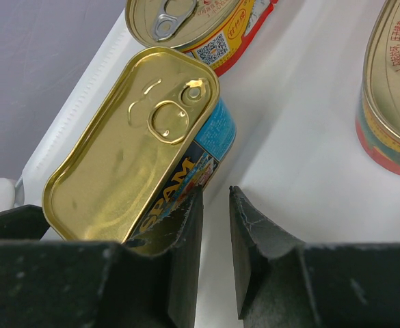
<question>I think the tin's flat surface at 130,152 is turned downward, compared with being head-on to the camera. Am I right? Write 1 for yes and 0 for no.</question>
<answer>0</answer>
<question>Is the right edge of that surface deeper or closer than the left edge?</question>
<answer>Closer.</answer>
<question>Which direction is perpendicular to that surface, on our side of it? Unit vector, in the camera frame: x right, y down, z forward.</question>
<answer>(-0.35, -0.24, -0.91)</answer>
